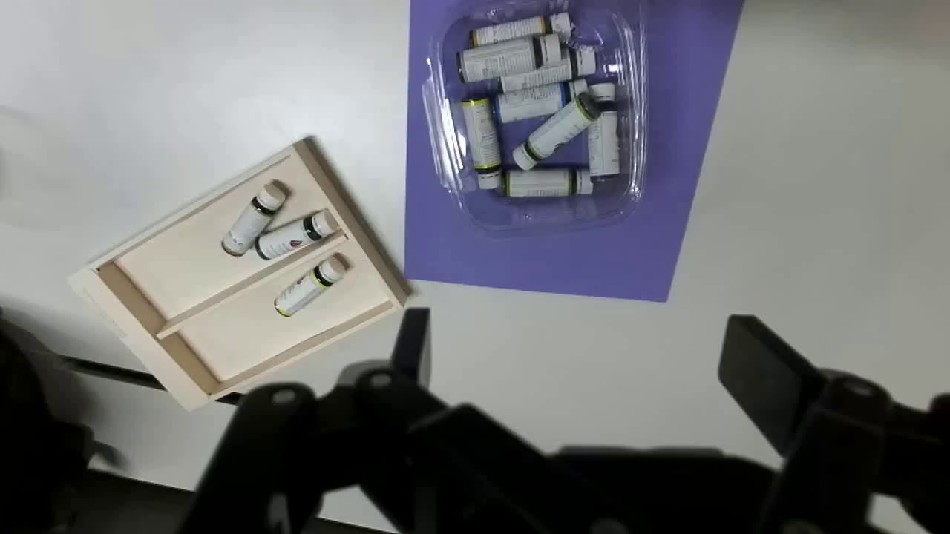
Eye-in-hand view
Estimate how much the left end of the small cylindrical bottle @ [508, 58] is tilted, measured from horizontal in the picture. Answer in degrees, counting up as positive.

-13

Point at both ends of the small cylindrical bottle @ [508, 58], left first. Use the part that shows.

[458, 70] and [560, 46]

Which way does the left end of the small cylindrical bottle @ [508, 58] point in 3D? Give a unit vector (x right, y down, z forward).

x=-0.97, y=0.23, z=0.00

